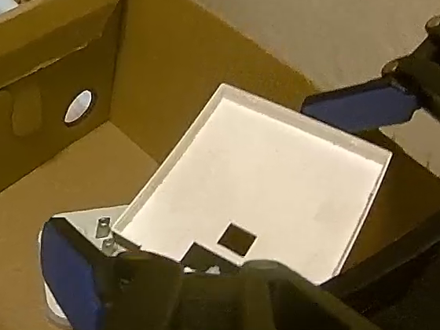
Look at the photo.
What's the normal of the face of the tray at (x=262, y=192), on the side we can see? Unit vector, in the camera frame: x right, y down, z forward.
[0.01, -0.59, -0.81]
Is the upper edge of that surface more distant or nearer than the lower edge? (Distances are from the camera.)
More distant
